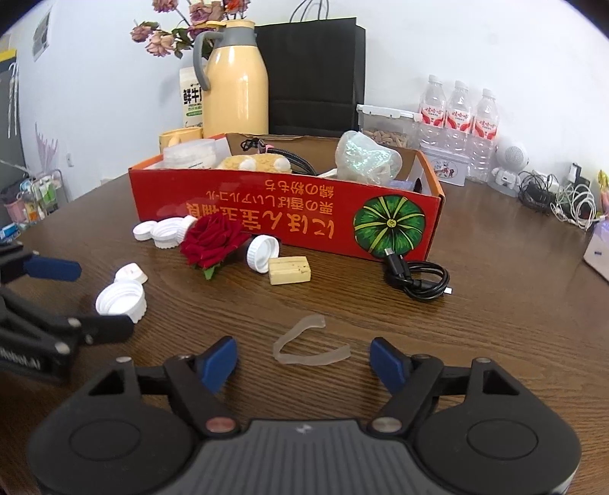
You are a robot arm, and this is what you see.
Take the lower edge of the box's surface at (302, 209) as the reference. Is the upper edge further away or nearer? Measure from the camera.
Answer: Nearer.
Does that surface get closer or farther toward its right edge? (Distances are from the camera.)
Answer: Closer.
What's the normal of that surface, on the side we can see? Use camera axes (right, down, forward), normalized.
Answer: [-0.28, 0.52, -0.80]
